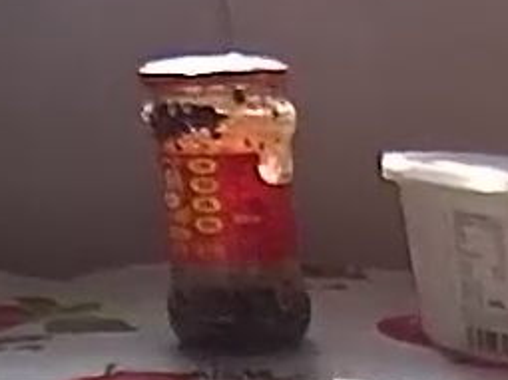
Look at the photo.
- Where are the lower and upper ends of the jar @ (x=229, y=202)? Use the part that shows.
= (x=243, y=355) and (x=209, y=51)
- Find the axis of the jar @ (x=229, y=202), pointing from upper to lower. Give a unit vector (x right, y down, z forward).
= x=0.05, y=0.99, z=0.13
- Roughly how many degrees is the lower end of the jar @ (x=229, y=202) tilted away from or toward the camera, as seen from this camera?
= away from the camera by 8°
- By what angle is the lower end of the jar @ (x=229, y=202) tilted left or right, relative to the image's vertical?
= right by 6°
